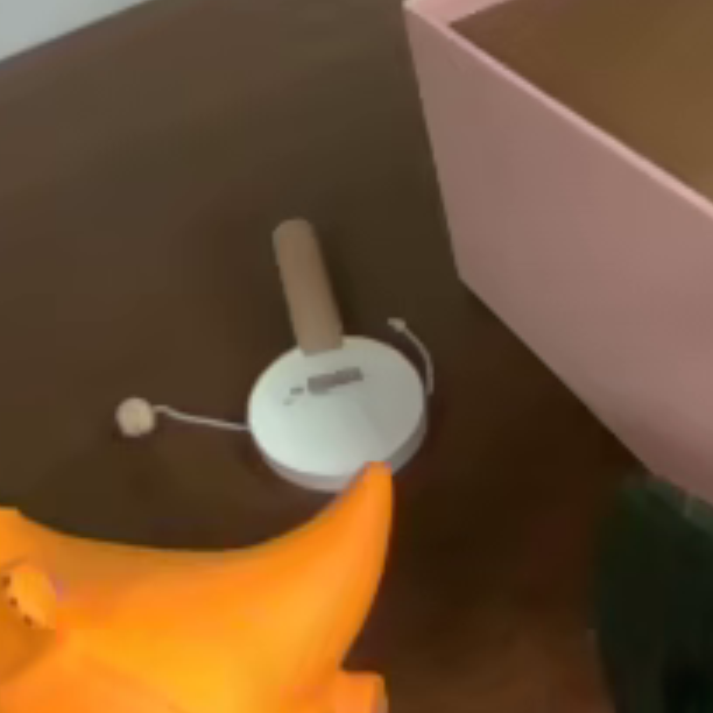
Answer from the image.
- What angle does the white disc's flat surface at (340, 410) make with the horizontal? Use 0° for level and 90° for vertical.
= 4°.
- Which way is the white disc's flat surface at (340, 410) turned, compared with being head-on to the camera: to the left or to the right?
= Left.
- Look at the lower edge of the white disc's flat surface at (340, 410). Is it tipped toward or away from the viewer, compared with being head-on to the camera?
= Toward.
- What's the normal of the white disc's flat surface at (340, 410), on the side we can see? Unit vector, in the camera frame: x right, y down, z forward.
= (-0.23, -0.67, -0.71)
